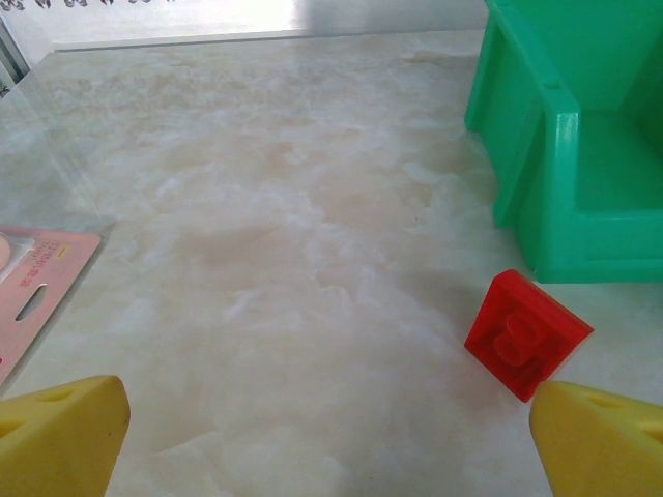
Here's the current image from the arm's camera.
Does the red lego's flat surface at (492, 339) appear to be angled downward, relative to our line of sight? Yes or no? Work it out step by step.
Normal (right, down, forward): (-0.83, 0.43, -0.36)
Result: yes
